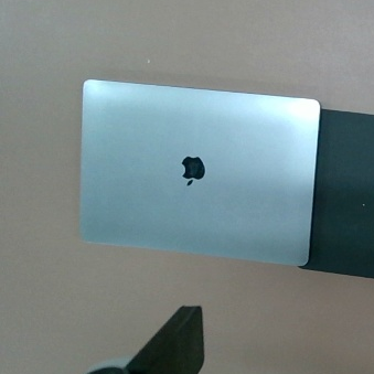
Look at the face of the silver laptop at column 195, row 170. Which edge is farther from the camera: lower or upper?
The lower edge
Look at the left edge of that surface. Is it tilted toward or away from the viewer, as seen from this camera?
Away from the viewer
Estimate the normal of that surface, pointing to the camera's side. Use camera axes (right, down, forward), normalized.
x=-0.42, y=0.18, z=-0.89
